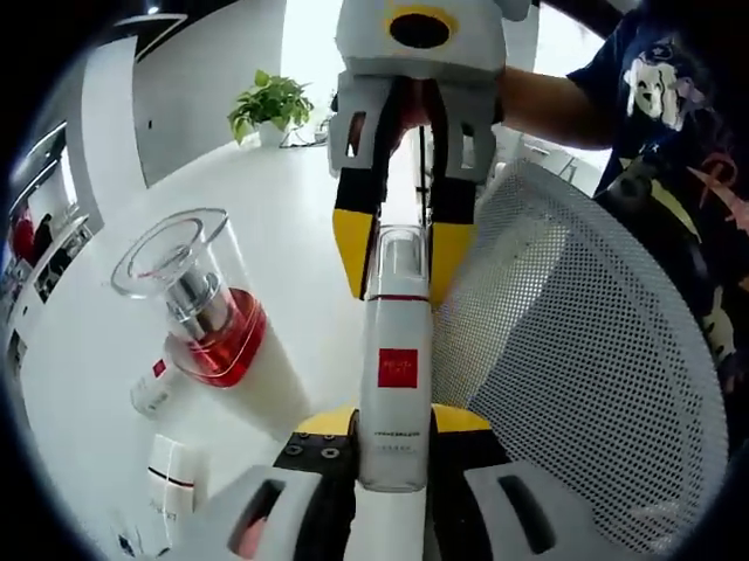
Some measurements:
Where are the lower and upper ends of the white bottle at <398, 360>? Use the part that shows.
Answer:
<393, 492> and <400, 227>
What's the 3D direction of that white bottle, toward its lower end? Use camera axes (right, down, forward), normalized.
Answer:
x=-0.06, y=0.87, z=-0.48
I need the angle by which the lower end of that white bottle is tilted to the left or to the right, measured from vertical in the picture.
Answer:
To the left by 2 degrees
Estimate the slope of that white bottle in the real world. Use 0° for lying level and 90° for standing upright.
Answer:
18 degrees
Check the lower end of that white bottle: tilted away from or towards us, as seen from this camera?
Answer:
Towards us
